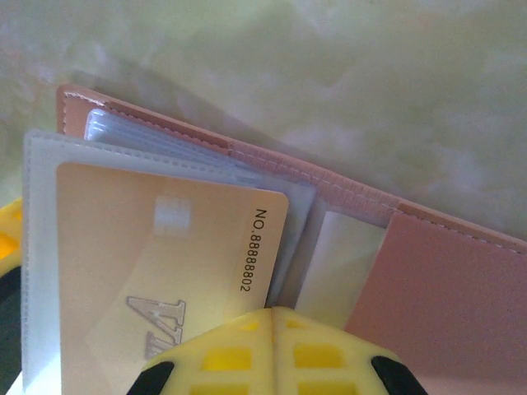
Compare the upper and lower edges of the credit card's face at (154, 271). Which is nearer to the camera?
The upper edge.

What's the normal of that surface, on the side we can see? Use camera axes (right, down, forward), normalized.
(0.05, 0.31, -0.95)

